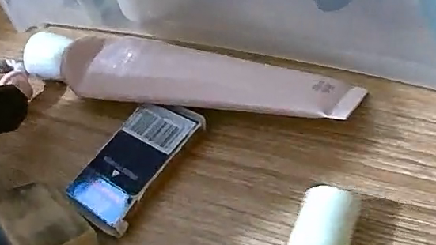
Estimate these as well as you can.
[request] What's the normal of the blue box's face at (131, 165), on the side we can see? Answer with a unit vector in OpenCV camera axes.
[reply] x=-0.26, y=-0.64, z=-0.72
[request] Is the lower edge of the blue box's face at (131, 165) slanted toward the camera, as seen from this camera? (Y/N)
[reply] Y
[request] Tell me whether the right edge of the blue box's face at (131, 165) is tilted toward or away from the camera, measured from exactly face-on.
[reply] toward
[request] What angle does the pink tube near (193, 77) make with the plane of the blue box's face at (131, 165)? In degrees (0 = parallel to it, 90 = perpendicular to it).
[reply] 3 degrees
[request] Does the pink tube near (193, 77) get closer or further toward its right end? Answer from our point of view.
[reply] closer
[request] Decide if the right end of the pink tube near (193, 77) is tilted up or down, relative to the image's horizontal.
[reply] down
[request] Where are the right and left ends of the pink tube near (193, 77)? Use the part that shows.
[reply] (364, 105) and (22, 56)
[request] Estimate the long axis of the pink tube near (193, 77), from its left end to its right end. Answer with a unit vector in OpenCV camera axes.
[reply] x=0.90, y=0.16, z=-0.40
